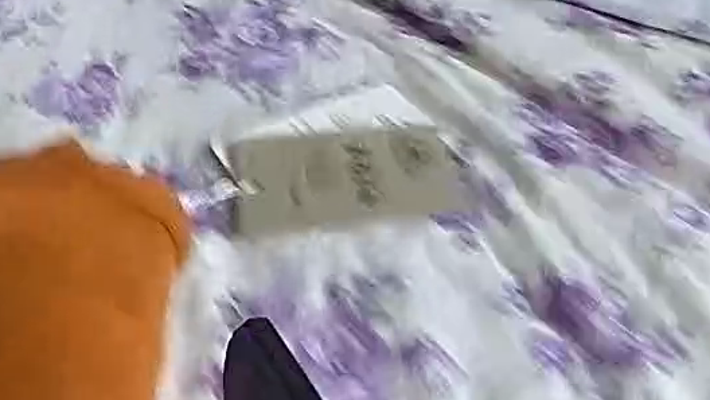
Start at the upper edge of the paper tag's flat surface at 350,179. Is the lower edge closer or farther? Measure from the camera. Closer
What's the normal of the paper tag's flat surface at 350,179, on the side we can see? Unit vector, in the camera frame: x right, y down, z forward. [0.08, -0.71, -0.70]
